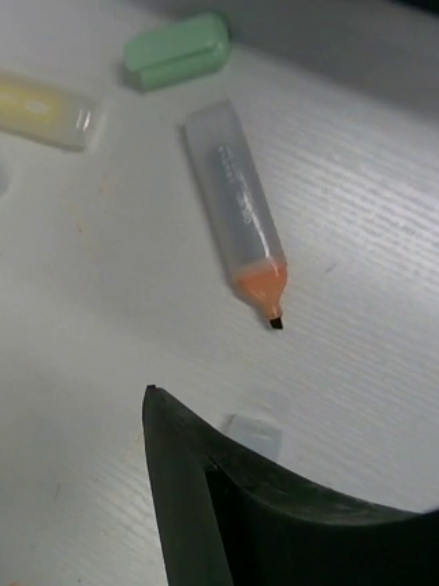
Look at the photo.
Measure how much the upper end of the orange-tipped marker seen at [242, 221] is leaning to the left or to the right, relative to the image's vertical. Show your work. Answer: Ends: upper [207, 108]; lower [275, 330]
Result: left by 17°
